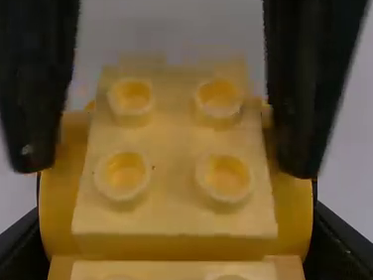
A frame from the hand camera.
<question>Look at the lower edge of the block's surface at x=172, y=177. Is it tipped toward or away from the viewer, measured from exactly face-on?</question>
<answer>toward</answer>
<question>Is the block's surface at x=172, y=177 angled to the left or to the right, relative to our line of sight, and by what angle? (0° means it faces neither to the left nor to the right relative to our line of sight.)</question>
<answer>right by 2°</answer>
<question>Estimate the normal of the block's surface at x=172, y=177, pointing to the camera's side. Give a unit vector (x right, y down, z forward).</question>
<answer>x=0.05, y=-0.52, z=-0.85</answer>
